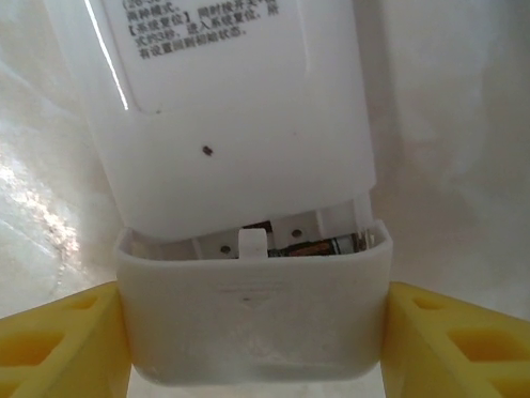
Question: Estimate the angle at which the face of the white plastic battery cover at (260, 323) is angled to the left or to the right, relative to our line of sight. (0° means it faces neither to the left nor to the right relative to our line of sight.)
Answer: 2 deg right

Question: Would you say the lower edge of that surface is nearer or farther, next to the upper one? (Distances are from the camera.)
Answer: farther

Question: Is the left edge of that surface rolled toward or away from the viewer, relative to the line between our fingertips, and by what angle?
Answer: 1 deg toward

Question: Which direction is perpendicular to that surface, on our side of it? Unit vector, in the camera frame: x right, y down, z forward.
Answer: [0.04, 0.42, -0.91]

